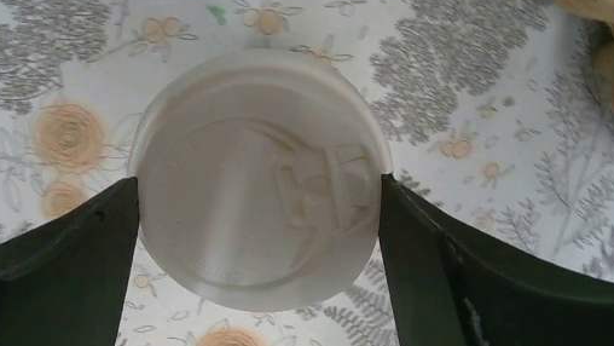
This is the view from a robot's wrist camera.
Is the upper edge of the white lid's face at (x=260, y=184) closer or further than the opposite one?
Closer.

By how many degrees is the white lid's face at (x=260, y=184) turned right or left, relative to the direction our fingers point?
0 degrees.

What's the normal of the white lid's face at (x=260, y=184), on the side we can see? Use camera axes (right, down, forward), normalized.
(0.08, 0.30, -0.95)

